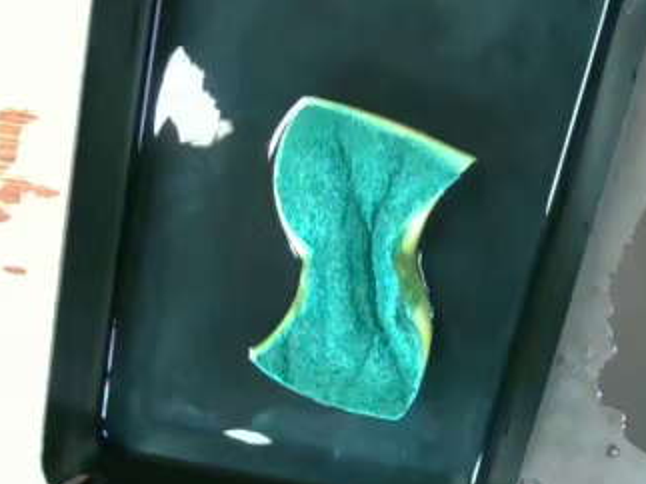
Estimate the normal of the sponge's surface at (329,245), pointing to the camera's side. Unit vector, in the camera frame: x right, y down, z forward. (-0.12, 0.19, -0.97)
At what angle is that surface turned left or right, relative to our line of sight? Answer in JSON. {"direction": "left", "degrees": 7}
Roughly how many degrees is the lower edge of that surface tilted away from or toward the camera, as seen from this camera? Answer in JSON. {"direction": "away", "degrees": 11}
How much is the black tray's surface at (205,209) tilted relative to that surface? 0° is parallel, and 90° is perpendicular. 1°
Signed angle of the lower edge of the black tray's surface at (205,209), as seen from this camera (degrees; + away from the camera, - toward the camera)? 8
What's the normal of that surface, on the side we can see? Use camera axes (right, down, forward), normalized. (-0.12, 0.18, -0.98)
